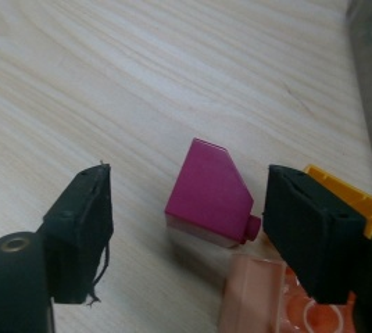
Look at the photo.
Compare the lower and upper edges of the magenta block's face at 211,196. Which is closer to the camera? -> lower
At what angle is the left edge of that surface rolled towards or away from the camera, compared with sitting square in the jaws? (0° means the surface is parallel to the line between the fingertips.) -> away by 3°
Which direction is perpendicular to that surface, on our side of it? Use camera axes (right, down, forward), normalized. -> (0.03, -0.32, -0.95)
